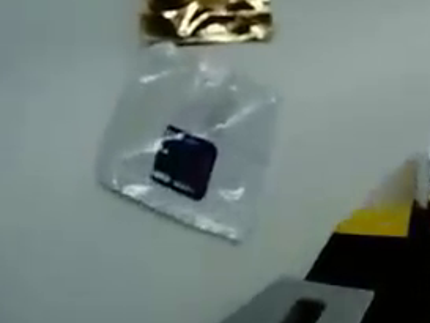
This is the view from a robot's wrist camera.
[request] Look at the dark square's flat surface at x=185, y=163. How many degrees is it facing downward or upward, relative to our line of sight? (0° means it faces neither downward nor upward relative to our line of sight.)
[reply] up by 12 deg
